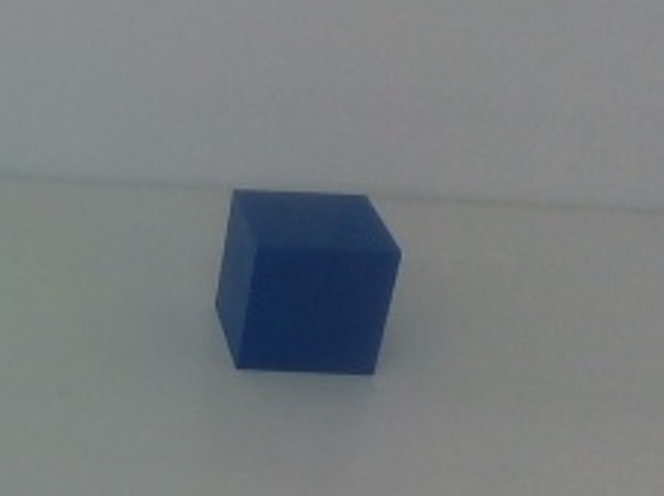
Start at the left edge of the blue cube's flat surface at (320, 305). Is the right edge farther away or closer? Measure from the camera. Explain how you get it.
Normal (right, down, forward): [0.16, 0.51, -0.85]
Result: farther away
